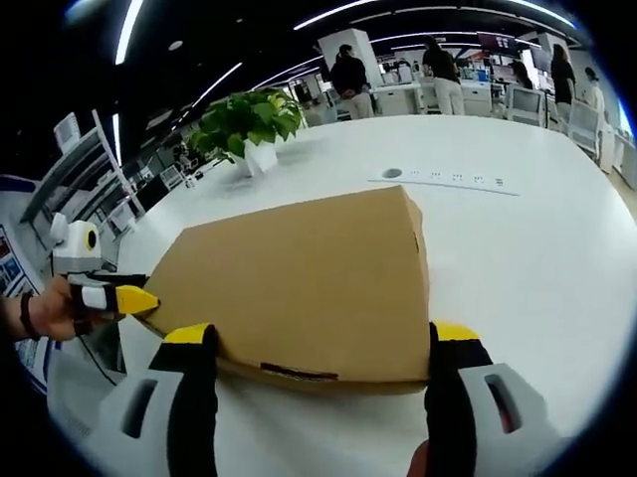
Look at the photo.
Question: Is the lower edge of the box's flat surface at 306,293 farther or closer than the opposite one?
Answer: closer

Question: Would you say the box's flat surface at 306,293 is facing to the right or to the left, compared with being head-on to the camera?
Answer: left

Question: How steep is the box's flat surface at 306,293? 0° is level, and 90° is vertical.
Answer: 1°

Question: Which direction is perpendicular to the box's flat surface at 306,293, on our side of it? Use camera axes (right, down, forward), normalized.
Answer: x=-0.32, y=-0.71, z=-0.62

